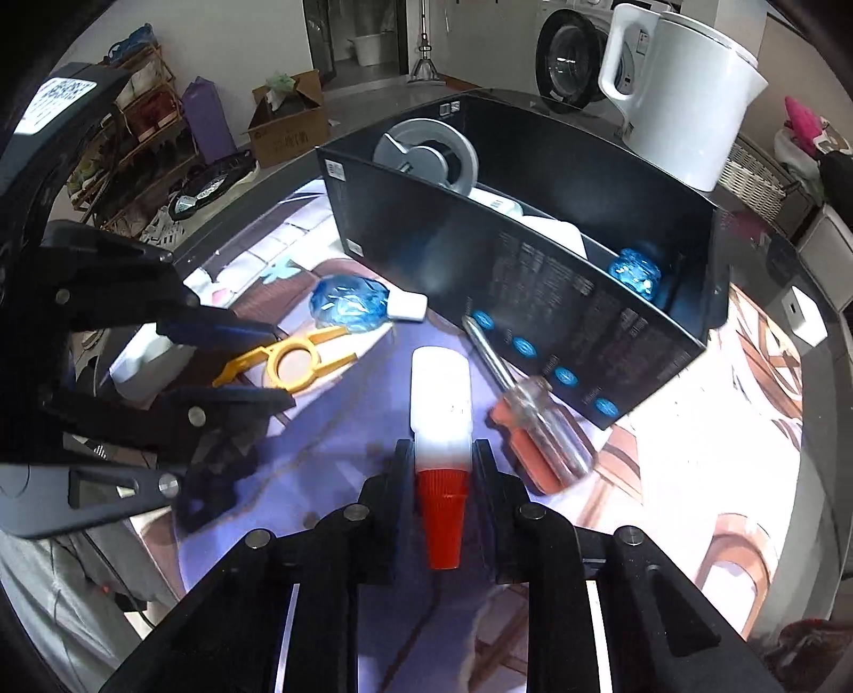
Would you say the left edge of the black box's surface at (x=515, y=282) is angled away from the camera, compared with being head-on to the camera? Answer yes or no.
Yes.

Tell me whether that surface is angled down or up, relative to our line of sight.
Down.

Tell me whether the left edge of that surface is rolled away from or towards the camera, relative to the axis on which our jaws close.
Away.

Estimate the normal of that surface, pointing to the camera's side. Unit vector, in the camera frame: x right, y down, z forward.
(-0.65, 0.66, -0.37)

